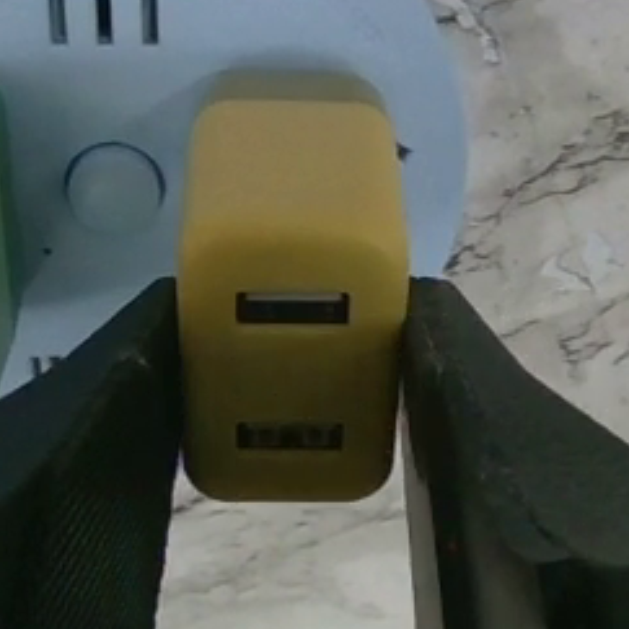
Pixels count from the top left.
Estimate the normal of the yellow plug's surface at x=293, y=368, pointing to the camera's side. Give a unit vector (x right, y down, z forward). (0.00, 0.51, -0.86)
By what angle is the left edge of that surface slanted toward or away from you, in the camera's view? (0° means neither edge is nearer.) away from me by 1 deg
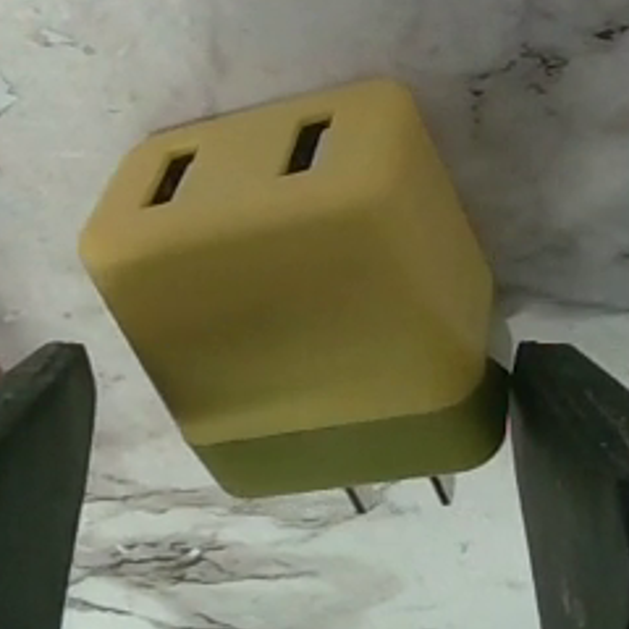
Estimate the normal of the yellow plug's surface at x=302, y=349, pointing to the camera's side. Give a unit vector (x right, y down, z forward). (-0.18, 0.60, -0.78)
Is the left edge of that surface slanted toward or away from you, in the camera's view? away from me
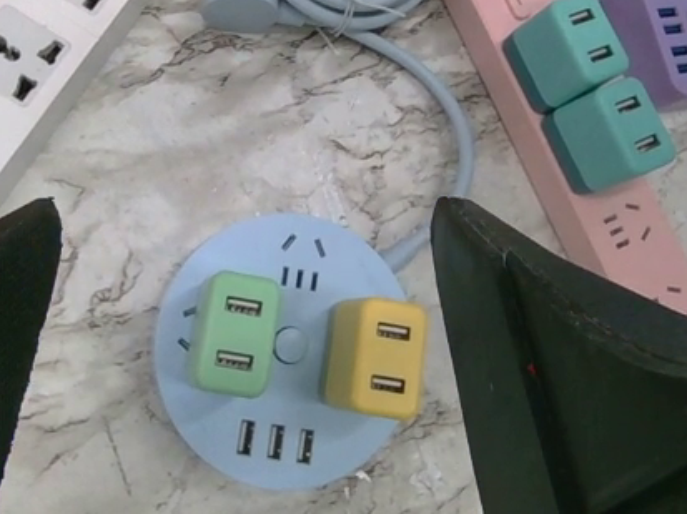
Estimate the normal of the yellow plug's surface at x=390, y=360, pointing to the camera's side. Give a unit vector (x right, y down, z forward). (0.28, -0.12, -0.95)
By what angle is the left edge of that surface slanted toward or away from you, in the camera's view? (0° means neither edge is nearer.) toward me by 20 deg
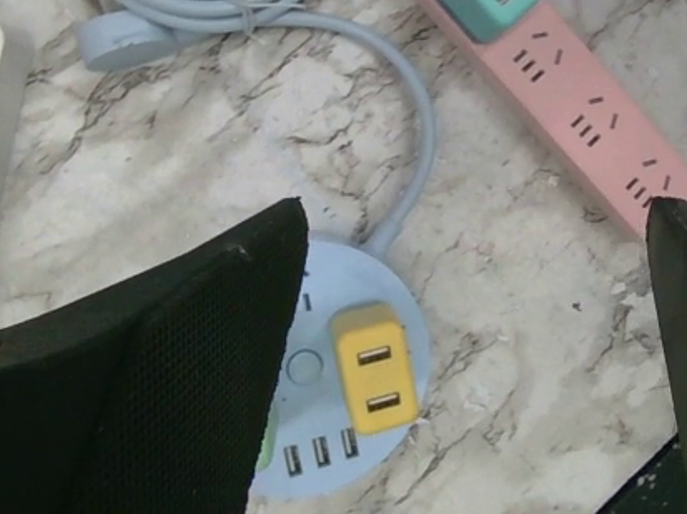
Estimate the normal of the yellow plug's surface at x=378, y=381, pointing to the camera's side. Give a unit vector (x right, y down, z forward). (0.03, 0.13, -0.99)
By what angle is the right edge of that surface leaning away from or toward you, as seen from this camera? away from me by 5 deg
